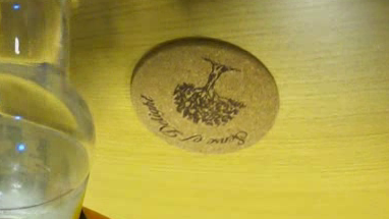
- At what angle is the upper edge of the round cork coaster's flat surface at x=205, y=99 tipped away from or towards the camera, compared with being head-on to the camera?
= towards the camera by 38°
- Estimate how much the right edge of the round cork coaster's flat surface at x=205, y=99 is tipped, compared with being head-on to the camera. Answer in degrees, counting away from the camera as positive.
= -11
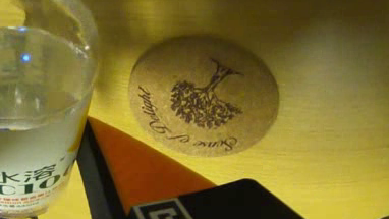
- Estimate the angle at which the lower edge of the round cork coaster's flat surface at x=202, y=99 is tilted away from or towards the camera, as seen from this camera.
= away from the camera by 34°
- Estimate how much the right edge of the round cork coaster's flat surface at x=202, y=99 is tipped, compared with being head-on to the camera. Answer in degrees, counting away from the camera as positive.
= -22
